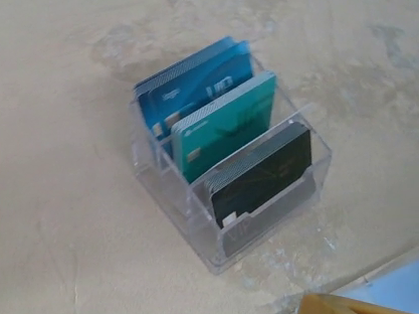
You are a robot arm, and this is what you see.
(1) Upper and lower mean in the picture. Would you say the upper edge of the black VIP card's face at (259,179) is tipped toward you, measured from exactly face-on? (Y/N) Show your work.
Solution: Normal (right, down, forward): x=0.61, y=0.11, z=-0.78
Result: Y
